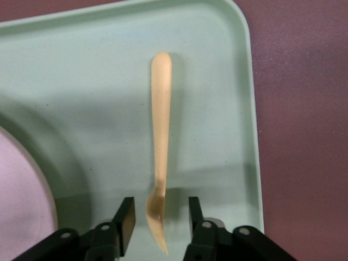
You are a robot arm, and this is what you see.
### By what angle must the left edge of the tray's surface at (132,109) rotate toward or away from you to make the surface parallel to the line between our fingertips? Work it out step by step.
Normal (right, down, forward): (-0.02, 0.19, -0.98)
Line between the fingertips: (1.00, -0.01, 0.00)
Result: Turn it toward me by 2°.

